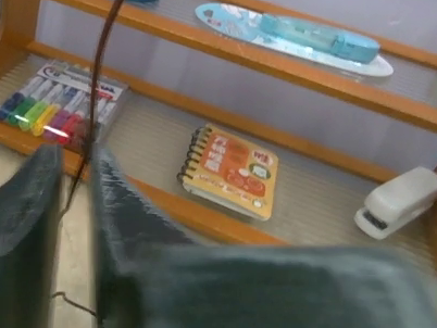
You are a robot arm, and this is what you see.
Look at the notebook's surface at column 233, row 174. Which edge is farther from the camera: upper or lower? Upper.
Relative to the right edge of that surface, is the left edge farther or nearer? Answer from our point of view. Nearer.
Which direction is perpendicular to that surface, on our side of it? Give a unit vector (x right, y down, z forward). [0.36, -0.74, -0.57]
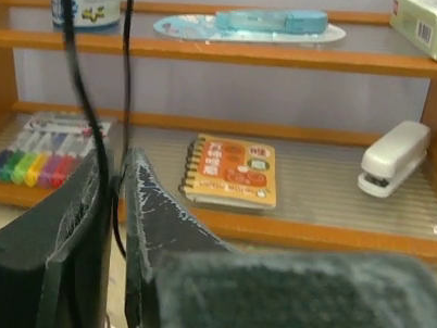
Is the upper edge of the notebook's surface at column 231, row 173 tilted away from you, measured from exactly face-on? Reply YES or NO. YES
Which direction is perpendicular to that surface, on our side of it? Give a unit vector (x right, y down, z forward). [0.10, -0.85, -0.52]
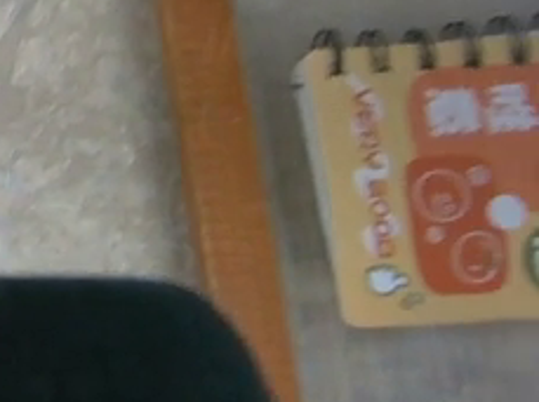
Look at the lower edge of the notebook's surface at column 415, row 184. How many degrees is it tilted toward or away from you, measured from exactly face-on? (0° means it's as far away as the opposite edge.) 2 degrees away.
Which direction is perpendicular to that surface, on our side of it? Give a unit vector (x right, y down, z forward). [0.49, 0.05, -0.87]
